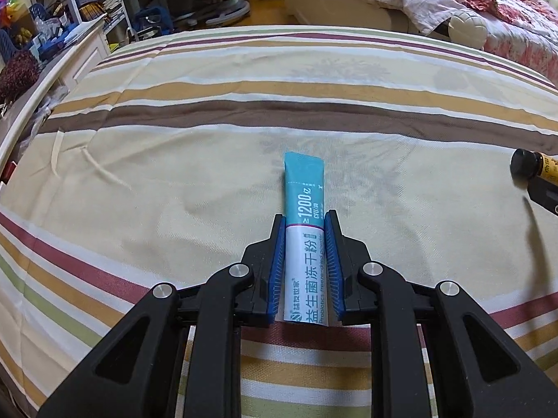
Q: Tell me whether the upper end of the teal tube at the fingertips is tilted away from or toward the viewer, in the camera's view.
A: Away
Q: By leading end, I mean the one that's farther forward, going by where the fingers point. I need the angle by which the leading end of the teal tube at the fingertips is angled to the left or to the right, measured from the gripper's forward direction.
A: 0°
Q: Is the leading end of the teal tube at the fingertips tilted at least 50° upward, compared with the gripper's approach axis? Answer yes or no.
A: No
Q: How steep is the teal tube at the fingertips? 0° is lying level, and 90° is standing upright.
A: 5°
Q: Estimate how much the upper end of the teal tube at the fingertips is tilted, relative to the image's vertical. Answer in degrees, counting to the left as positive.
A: 0
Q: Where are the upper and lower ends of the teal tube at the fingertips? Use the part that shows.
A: (304, 152) and (306, 325)
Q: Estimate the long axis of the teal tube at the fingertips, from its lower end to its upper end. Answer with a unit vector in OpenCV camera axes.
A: x=0.06, y=-0.85, z=0.52
